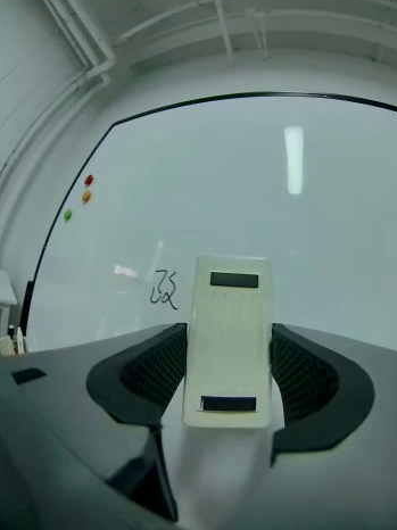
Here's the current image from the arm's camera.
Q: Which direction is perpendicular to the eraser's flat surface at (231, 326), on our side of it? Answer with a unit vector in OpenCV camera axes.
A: x=-0.14, y=-0.22, z=-0.96
